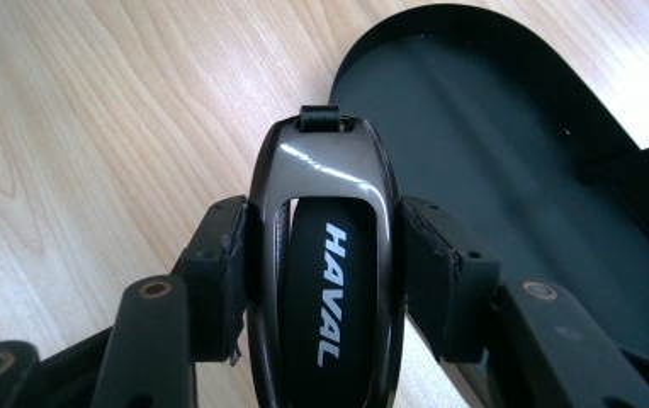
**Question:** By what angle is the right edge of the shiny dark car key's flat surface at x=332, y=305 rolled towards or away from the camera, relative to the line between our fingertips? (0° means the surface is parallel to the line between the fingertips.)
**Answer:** Towards the camera by 2 deg

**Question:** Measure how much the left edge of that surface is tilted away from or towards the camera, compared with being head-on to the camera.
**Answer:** Towards the camera by 4 deg

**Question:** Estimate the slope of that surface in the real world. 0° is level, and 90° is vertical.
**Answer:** 10 deg

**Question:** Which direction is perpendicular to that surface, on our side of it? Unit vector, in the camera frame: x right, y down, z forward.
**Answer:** [0.05, -0.03, -1.00]

